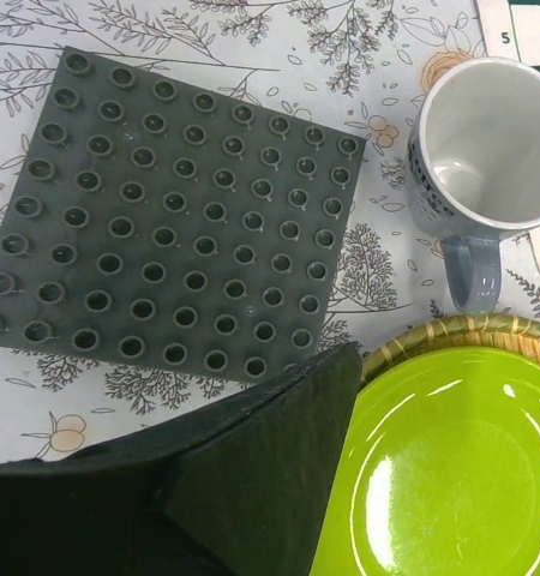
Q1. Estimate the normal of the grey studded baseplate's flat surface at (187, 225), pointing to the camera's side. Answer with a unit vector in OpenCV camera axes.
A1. (-0.06, -0.12, -0.99)

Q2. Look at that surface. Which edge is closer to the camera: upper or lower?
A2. The lower edge.

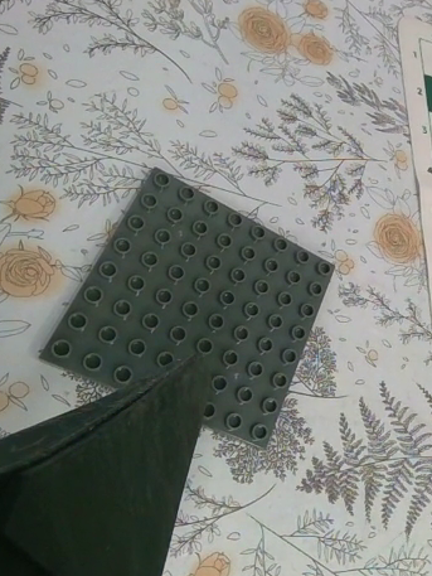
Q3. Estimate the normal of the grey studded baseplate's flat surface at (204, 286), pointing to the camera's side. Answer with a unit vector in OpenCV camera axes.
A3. (0.24, -0.28, -0.93)

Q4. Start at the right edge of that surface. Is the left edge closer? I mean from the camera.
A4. Yes.

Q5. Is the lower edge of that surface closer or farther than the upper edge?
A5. Closer.

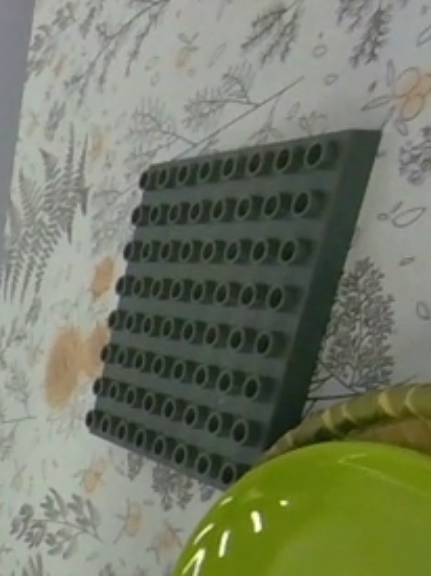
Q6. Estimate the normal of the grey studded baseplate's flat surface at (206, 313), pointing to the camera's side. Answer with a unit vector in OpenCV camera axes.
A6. (-0.86, -0.15, -0.49)

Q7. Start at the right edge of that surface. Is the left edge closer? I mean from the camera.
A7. No.

